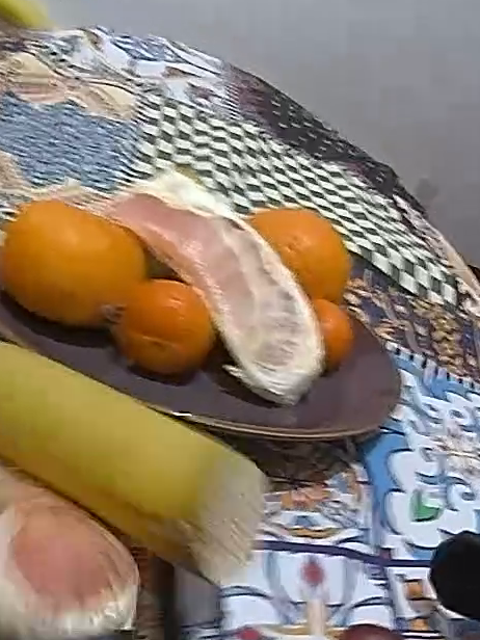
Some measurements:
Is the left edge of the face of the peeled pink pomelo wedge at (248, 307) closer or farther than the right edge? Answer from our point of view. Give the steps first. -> Normal (right, down, forward): (0.35, -0.50, -0.79)
Result: closer
